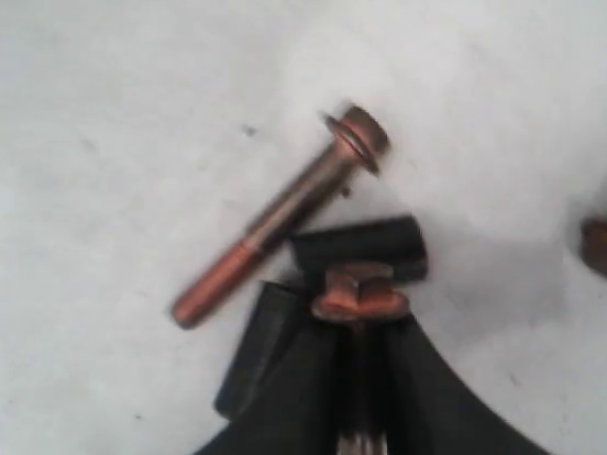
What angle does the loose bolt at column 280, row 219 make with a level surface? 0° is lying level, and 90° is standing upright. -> 4 degrees
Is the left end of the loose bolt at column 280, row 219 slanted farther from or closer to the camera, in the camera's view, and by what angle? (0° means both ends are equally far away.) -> 1 degree farther
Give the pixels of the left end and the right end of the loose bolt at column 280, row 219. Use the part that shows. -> column 176, row 323 and column 378, row 122
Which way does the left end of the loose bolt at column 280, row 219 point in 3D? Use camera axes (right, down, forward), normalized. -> [-0.70, 0.71, 0.00]
